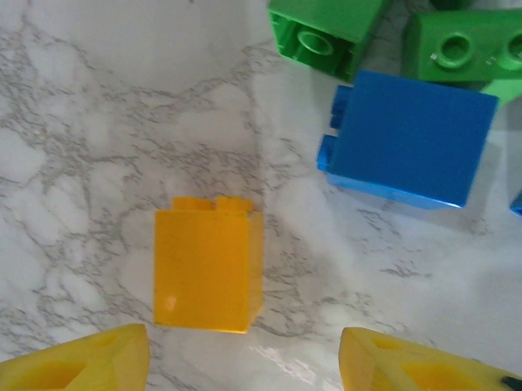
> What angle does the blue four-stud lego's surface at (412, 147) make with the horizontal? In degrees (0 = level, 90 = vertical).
2°.
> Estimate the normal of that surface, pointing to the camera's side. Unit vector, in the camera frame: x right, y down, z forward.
[-0.20, -0.04, -0.98]
